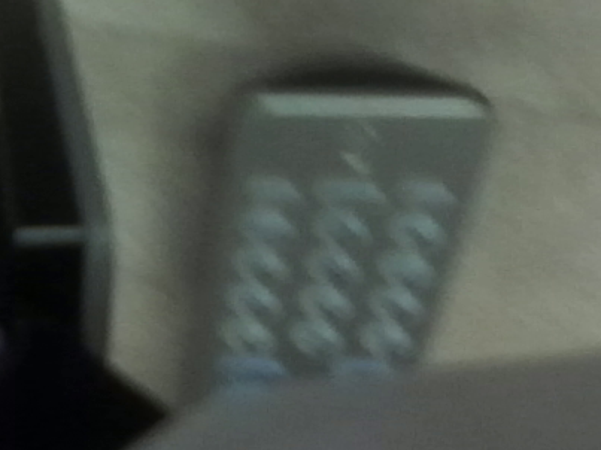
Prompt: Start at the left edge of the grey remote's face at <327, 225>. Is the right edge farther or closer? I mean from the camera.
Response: farther

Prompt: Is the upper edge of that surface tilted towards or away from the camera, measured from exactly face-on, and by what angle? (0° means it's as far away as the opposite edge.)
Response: towards the camera by 53°

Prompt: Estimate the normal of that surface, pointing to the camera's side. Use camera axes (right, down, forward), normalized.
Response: (0.20, 0.78, -0.59)

